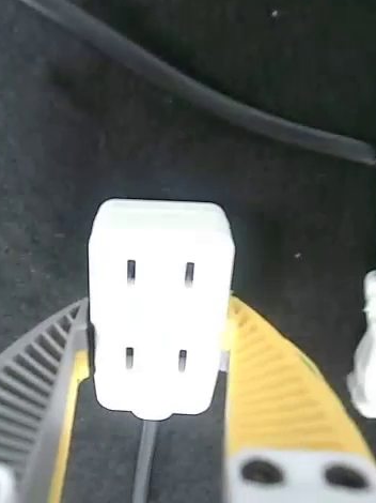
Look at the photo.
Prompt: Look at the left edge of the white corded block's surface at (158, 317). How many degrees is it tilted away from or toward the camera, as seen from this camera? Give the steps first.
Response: Normal (right, down, forward): x=0.07, y=0.43, z=-0.90
Result: 1° toward

